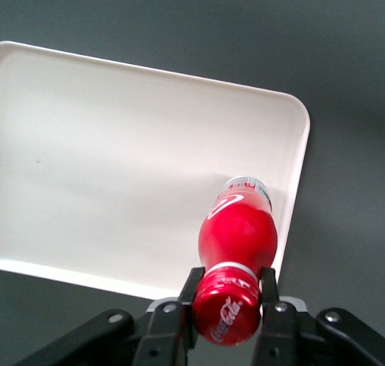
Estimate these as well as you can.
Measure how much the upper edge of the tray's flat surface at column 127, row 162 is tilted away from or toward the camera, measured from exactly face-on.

toward the camera by 1 degree

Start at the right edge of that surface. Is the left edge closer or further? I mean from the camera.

further

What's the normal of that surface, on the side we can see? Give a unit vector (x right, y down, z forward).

x=-0.19, y=0.09, z=-0.98

